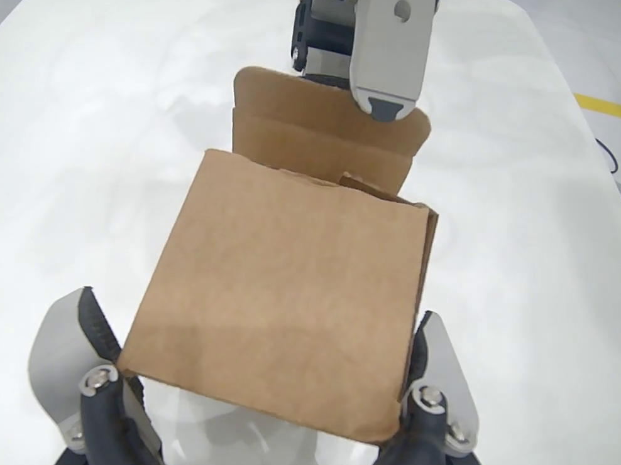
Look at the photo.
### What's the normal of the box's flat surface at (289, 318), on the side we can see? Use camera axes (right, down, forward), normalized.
[0.21, -0.48, -0.85]

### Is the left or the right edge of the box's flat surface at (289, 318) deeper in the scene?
Right

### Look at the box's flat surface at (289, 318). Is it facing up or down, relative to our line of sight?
Up

